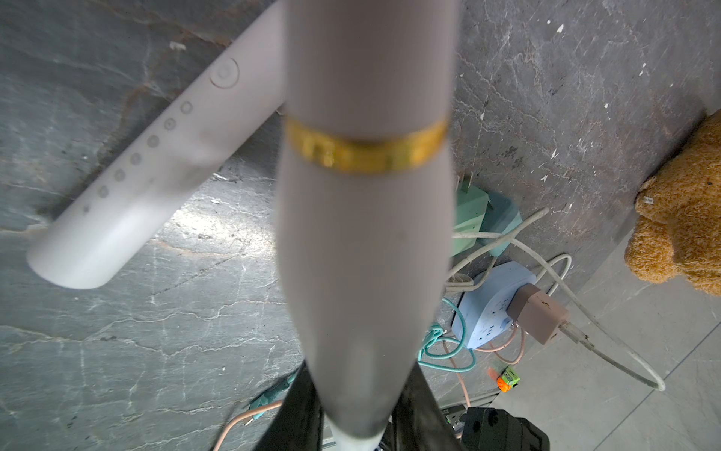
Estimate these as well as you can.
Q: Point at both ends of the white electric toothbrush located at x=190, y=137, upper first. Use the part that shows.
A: x=296, y=20 and x=57, y=284
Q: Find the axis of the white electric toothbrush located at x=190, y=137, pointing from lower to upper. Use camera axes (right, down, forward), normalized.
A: x=0.70, y=-0.72, z=-0.02
